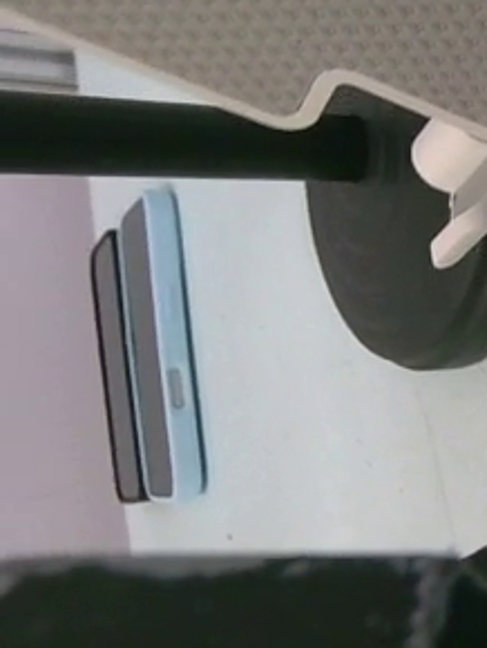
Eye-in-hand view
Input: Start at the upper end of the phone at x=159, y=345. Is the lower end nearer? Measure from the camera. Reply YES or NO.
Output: YES
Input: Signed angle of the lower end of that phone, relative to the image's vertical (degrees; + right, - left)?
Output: 7
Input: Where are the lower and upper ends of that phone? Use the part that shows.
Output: x=177, y=500 and x=141, y=188
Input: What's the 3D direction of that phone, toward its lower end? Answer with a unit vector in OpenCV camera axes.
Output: (0.11, 0.98, -0.17)
